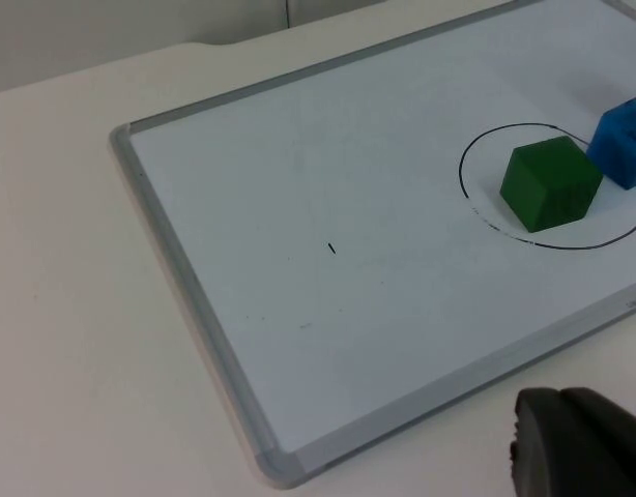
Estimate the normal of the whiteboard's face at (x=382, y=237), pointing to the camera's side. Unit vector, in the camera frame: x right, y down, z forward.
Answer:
(-0.03, -0.66, -0.75)
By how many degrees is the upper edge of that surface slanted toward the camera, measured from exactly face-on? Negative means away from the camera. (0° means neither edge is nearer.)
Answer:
-42
